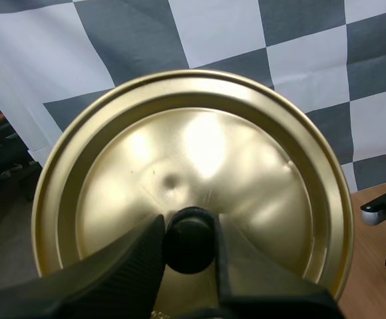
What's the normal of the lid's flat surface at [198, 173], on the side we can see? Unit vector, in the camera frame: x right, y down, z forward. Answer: [-0.13, -0.04, -0.99]
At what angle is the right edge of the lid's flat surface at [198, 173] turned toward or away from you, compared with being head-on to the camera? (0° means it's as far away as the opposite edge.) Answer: 6° toward me
